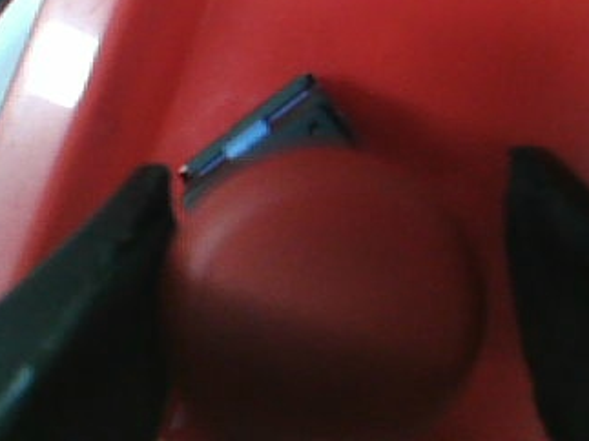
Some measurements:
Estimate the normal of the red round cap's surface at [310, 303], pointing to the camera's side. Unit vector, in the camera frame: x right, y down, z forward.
x=0.06, y=0.17, z=-0.98

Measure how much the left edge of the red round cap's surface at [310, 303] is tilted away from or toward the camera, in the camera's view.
5 degrees toward the camera

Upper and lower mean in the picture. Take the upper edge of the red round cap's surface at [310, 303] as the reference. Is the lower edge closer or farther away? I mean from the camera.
Farther away

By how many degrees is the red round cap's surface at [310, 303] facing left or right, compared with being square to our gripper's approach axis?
7 degrees right

